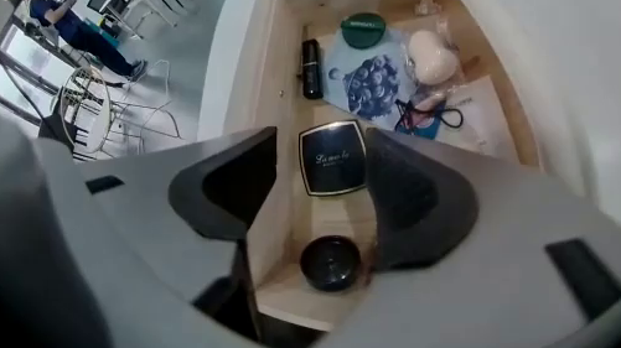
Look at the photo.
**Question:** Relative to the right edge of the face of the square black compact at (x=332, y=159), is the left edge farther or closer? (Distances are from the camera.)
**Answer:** Farther.

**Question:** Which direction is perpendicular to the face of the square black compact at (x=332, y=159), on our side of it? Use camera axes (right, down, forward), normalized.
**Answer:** [-0.34, 0.08, -0.94]

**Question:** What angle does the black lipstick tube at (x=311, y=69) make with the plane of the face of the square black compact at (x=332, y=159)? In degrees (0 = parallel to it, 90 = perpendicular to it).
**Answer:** 1 degree.

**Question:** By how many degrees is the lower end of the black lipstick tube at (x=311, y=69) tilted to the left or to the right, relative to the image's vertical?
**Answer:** 2 degrees right.

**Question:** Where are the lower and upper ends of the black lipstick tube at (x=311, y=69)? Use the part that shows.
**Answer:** (x=312, y=99) and (x=310, y=39)

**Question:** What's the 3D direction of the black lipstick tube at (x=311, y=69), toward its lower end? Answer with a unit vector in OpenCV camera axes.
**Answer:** [0.05, 1.00, 0.08]

